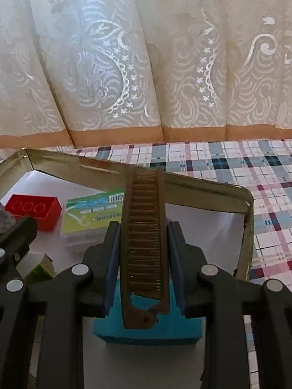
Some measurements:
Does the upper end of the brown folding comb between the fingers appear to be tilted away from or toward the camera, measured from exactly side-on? Away from the camera
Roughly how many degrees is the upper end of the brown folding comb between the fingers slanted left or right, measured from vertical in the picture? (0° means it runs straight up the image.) 1 degree left
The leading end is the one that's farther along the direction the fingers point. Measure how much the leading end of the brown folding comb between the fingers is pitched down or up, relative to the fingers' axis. 33 degrees up
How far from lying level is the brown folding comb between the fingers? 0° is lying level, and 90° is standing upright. 11 degrees
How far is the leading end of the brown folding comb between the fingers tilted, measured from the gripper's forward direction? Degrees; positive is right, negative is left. 0
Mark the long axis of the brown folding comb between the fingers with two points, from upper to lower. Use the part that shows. column 143, row 168 and column 145, row 329
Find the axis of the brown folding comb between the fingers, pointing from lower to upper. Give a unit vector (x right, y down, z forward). [-0.02, -0.81, 0.58]
